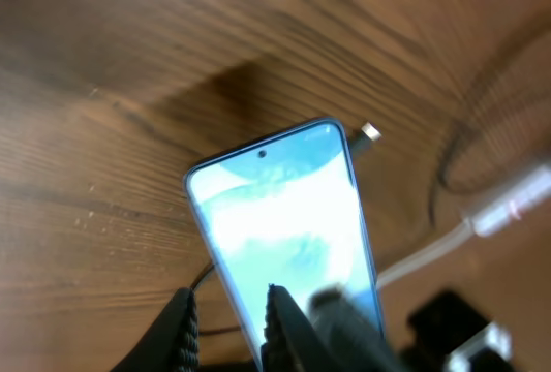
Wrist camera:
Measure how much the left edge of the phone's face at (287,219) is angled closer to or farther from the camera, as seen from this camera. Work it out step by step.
Normal (right, down, forward): (0.18, 0.38, -0.91)
Result: closer to the camera by 14°
